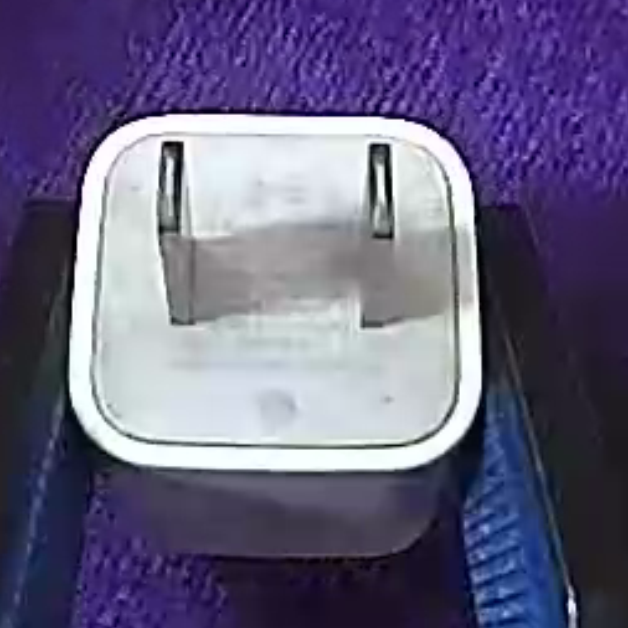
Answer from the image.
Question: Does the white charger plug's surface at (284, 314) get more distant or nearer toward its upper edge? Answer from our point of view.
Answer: more distant

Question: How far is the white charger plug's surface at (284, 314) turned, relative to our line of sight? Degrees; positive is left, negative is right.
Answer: 2

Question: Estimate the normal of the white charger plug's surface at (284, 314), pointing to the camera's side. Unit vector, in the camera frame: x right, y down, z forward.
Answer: x=-0.02, y=-0.31, z=-0.95

